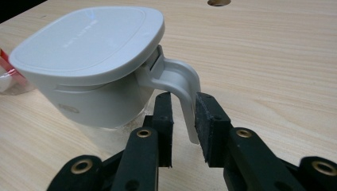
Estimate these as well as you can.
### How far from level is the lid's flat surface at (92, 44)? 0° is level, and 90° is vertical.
2 degrees

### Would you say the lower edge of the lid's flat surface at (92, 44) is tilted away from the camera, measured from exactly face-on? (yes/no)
no

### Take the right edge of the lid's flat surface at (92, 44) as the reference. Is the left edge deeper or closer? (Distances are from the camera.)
deeper

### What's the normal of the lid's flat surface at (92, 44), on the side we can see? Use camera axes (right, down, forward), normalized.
x=-0.10, y=-0.65, z=-0.75

